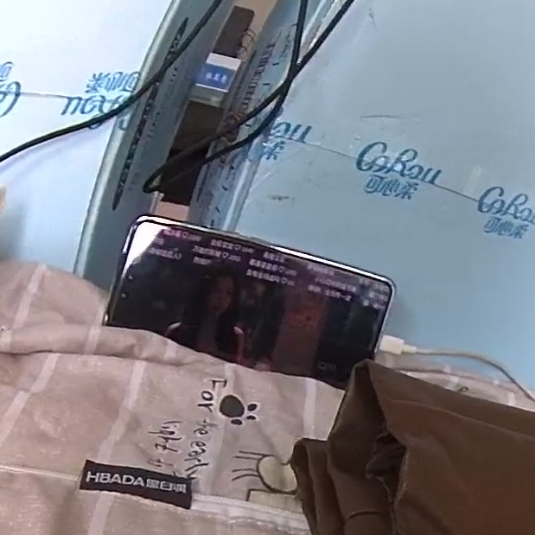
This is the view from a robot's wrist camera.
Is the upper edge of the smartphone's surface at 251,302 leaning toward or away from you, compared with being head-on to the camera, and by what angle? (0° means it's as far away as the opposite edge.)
0°.
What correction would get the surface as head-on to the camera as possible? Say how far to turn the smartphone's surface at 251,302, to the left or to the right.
Turn it 9° left.
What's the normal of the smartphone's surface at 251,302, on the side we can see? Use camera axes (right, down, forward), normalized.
x=0.17, y=-0.04, z=-0.98
